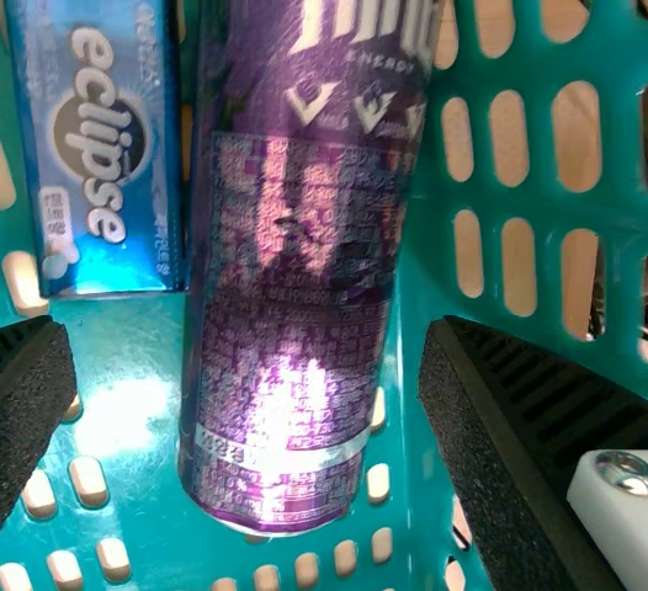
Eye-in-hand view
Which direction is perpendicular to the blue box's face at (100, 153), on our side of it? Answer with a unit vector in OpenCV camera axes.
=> (0.33, 0.27, -0.91)
